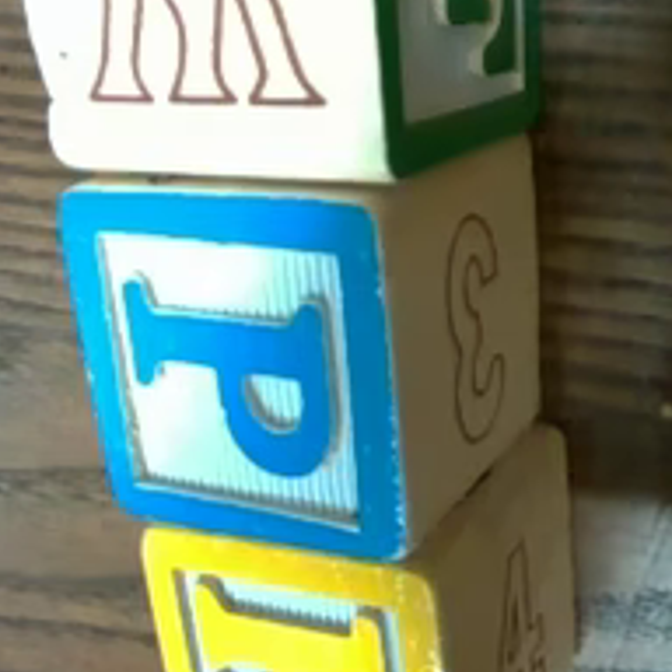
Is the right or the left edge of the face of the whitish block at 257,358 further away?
Left.

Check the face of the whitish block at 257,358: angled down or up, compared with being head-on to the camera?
Down.

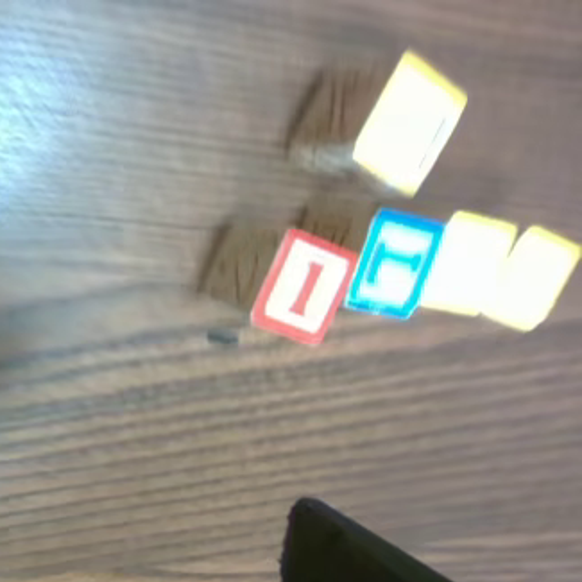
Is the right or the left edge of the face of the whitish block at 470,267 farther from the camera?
Right.

